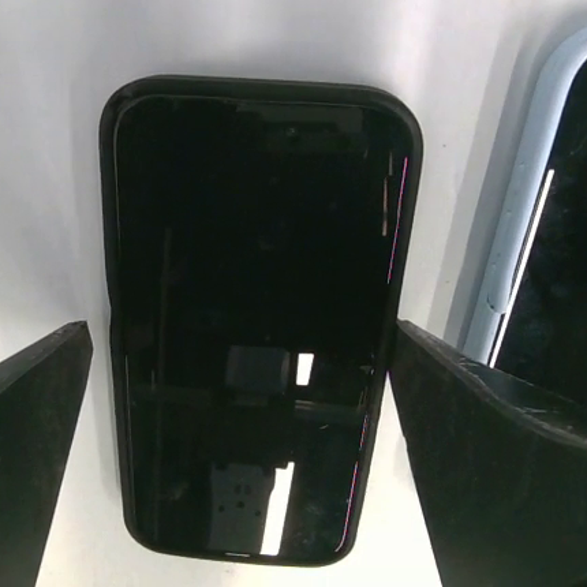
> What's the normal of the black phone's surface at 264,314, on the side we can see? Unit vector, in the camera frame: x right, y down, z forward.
x=0.02, y=0.42, z=-0.91
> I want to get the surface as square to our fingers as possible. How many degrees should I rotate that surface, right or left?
Turn it 4° right
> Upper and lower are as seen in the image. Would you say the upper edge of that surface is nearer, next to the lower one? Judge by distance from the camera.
Yes
